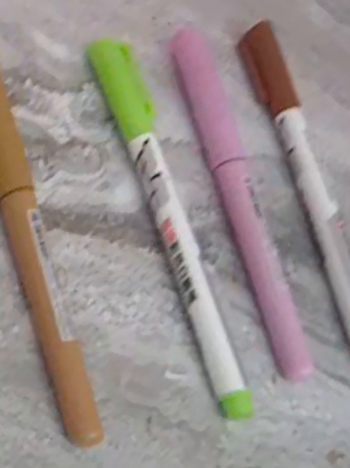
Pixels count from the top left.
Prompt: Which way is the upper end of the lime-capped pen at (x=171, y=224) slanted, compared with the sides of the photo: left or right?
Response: left

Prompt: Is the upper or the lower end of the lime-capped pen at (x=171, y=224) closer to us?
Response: lower

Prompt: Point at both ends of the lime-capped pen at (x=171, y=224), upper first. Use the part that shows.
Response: (x=106, y=38) and (x=239, y=419)

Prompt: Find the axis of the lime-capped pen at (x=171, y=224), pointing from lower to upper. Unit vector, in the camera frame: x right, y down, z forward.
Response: [-0.31, -0.91, 0.28]

